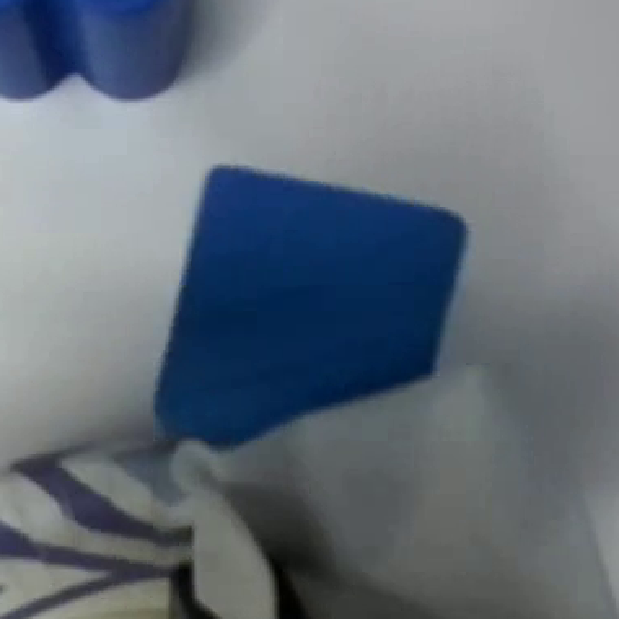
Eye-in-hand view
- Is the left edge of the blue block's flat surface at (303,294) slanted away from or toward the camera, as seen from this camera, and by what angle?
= toward by 8°
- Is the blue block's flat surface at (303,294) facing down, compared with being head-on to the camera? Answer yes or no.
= yes
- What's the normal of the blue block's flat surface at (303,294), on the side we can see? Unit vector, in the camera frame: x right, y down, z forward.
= x=0.14, y=0.28, z=-0.95
